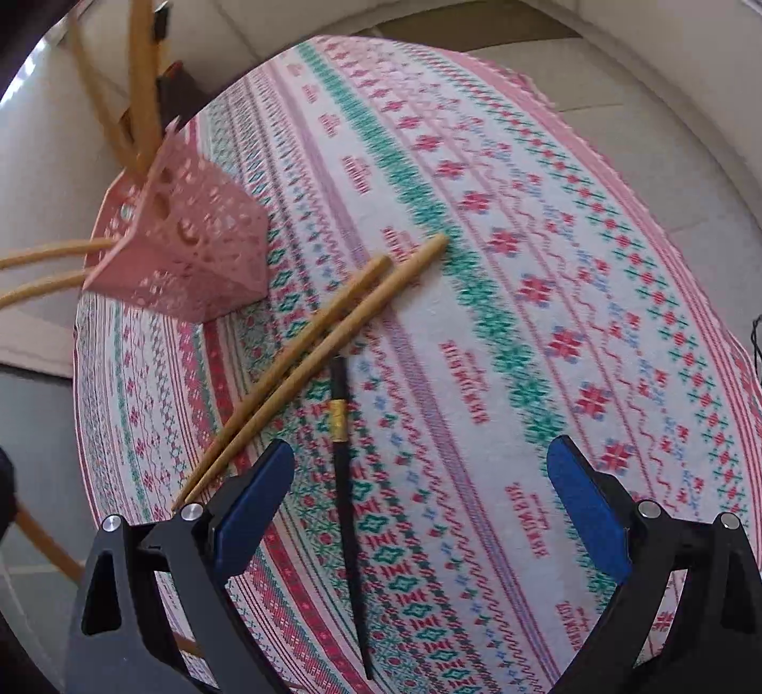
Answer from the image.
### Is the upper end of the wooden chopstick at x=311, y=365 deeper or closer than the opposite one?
closer

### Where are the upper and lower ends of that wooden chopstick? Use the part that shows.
x=448, y=237 and x=188, y=501

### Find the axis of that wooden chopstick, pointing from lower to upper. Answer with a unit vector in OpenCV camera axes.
[0.73, -0.67, -0.14]

